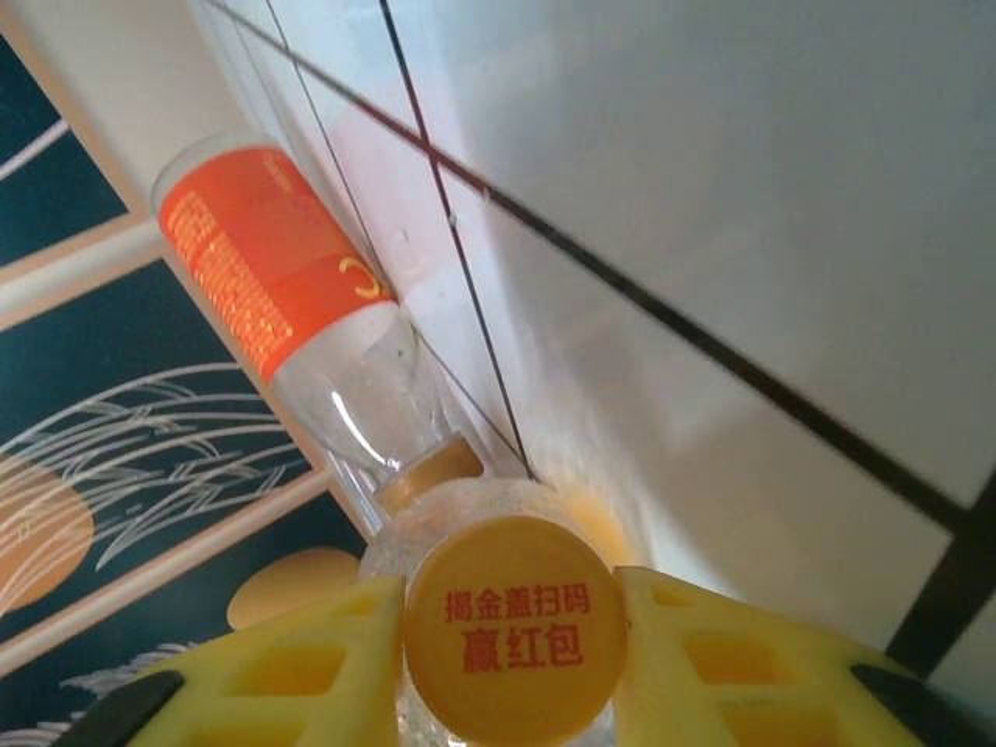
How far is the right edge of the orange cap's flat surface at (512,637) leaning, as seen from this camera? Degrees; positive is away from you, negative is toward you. -1
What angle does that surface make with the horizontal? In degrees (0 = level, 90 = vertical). 85°
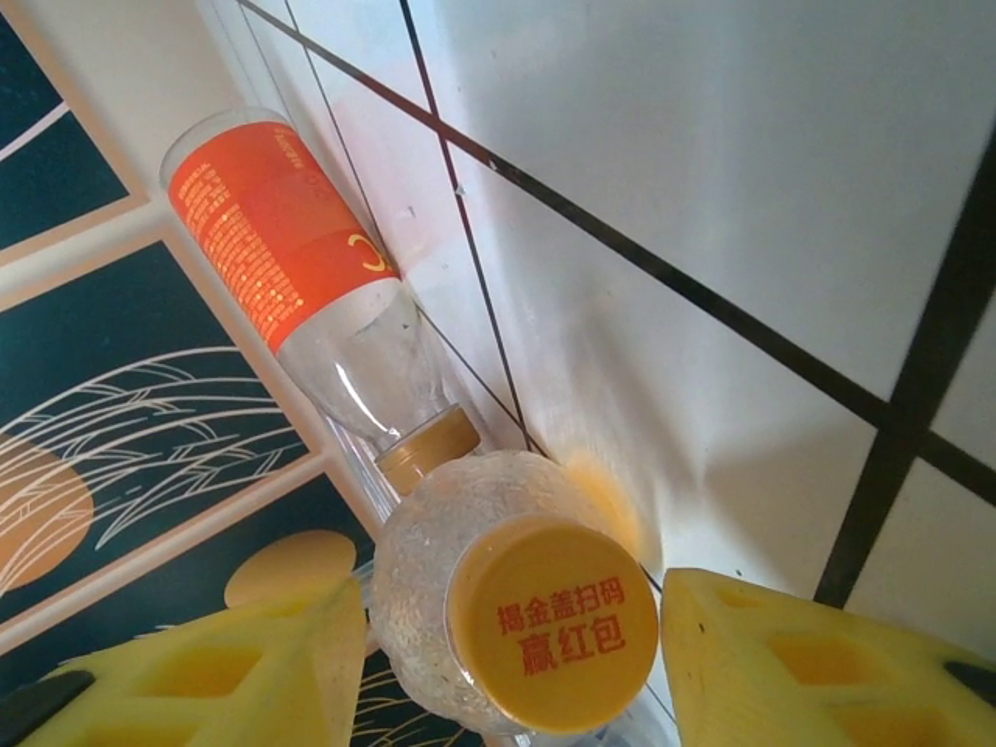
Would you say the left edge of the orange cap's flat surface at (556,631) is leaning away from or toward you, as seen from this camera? toward me
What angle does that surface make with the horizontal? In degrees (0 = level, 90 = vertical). 84°
